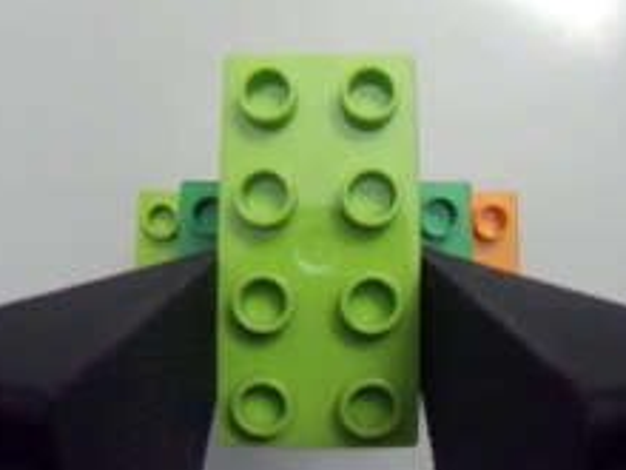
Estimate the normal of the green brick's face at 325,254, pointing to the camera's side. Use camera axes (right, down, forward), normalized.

x=-0.01, y=0.00, z=-1.00

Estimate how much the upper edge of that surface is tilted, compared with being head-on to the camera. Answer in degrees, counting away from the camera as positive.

-2

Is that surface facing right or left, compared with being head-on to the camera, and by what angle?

0°

